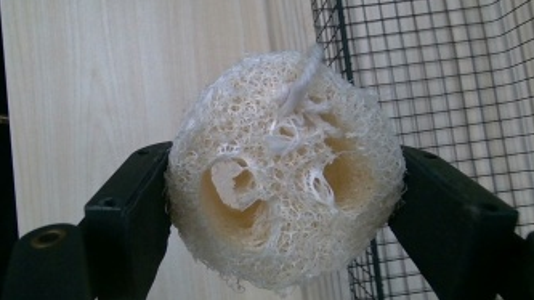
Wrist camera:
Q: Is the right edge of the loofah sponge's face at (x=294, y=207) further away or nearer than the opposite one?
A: Further away.
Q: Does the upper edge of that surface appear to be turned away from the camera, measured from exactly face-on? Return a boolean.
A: False
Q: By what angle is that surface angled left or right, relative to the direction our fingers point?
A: Right by 2 deg.
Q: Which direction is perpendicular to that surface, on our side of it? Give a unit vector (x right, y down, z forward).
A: [0.09, 0.20, -0.98]
